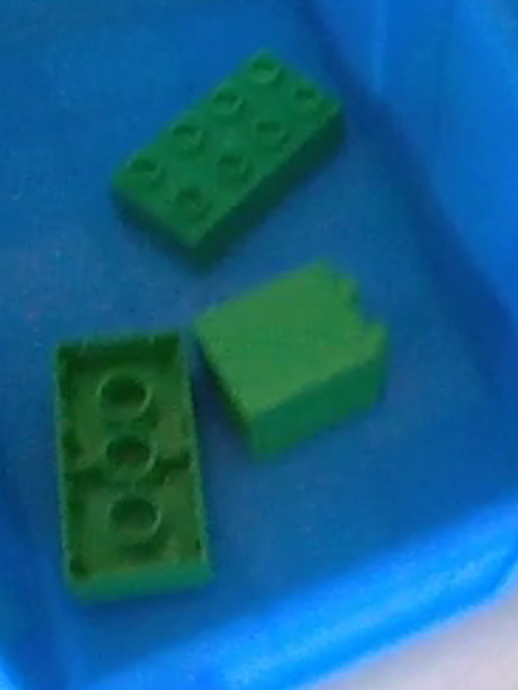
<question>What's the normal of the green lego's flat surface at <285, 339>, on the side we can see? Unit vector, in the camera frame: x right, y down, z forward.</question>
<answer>(-0.06, -0.42, -0.91)</answer>
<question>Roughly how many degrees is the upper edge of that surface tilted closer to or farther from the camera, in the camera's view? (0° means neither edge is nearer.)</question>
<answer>farther by 25°</answer>
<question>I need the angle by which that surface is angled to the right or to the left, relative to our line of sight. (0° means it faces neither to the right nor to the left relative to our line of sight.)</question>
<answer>left by 2°</answer>
